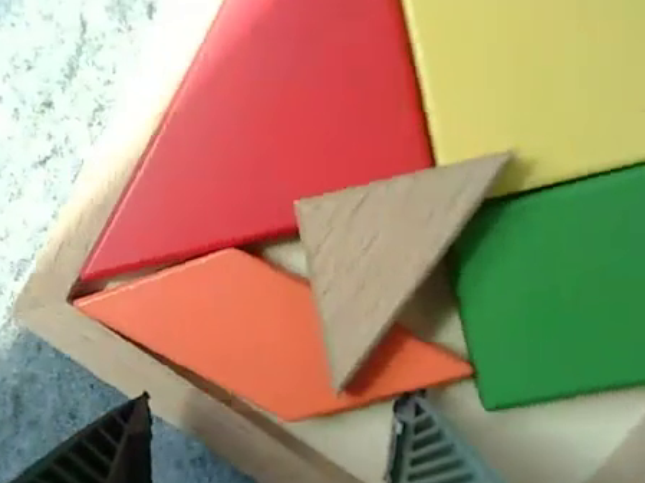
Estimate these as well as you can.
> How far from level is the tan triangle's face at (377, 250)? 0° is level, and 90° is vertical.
3 degrees.
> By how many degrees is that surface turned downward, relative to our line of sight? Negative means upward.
3
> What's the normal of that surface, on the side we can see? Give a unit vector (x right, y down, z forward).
[-0.08, 0.04, -1.00]
